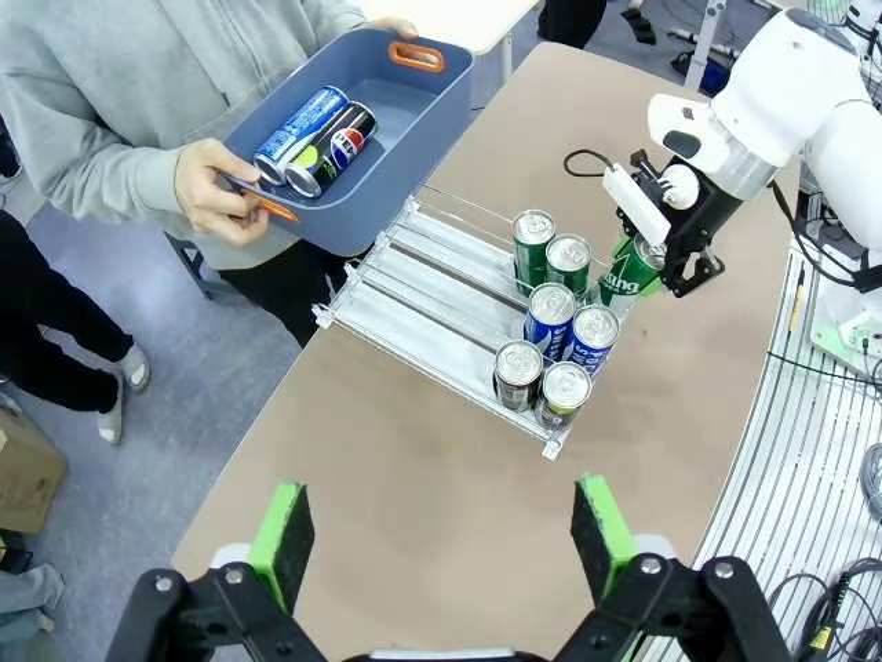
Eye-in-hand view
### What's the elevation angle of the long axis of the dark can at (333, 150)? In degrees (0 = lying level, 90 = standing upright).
3 deg.

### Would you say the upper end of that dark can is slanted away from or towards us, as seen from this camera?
Away.

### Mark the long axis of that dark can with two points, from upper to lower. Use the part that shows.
(370, 111) and (296, 190)

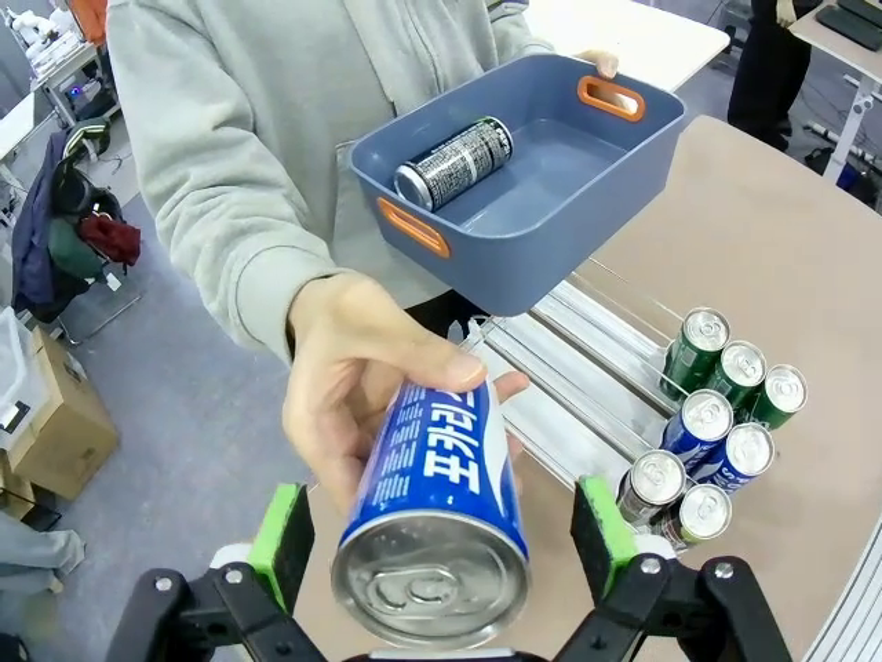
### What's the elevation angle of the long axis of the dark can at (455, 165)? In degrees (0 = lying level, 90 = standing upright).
4 deg.

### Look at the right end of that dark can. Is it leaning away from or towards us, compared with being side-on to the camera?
Away.

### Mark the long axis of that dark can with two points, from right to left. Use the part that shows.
(509, 132) and (402, 199)

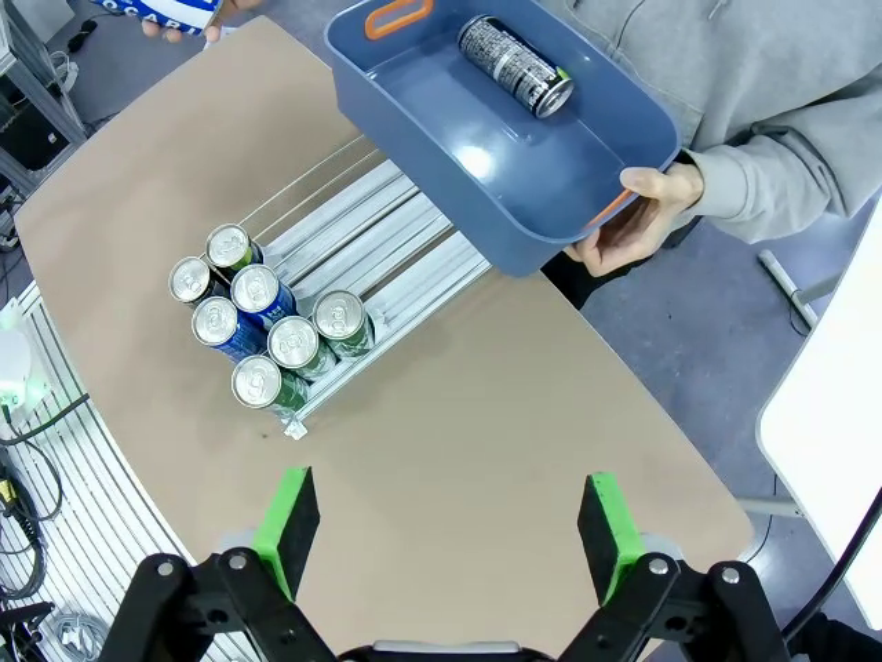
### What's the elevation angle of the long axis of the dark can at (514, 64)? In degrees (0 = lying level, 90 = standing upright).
0 deg.

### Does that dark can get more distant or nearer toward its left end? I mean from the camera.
More distant.

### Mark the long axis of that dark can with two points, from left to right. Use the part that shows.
(465, 24) and (561, 106)

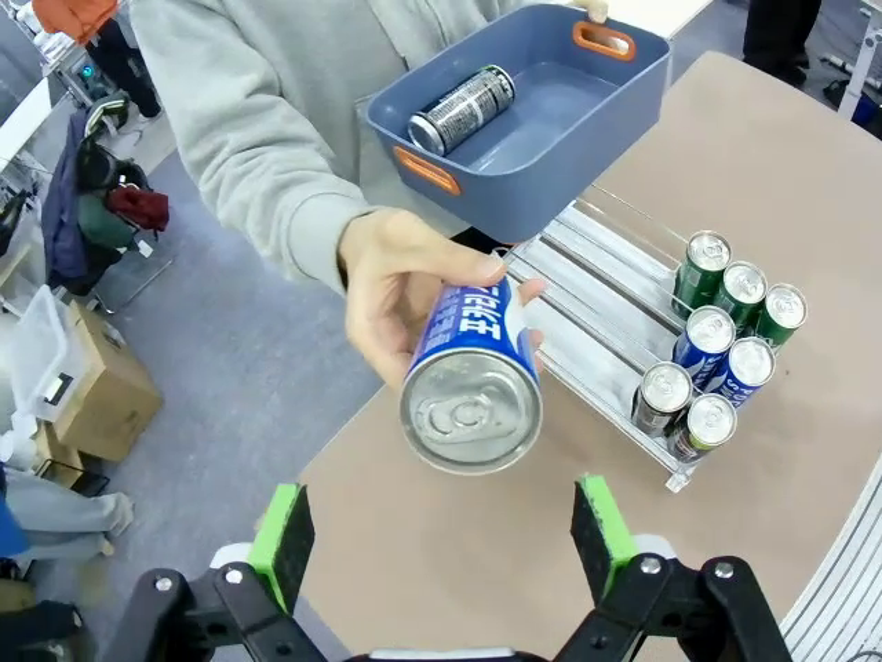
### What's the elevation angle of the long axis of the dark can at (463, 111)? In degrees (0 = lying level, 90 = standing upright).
5 deg.

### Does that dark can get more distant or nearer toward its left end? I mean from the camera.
Nearer.

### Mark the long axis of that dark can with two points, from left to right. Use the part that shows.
(416, 146) and (510, 77)

